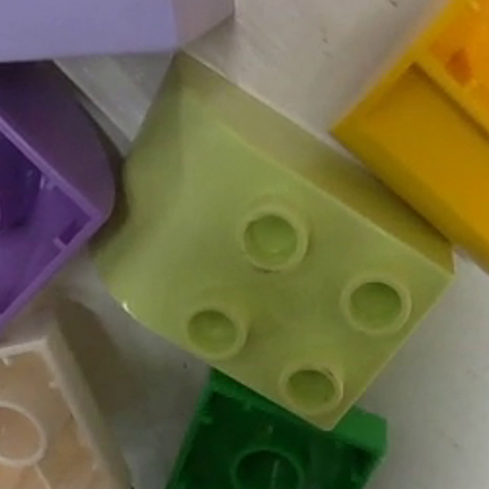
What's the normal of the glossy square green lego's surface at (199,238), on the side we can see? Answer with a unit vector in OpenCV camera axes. x=-0.21, y=0.27, z=-0.94
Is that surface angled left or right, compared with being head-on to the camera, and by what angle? left by 16 degrees
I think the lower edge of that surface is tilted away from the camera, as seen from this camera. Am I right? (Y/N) Y
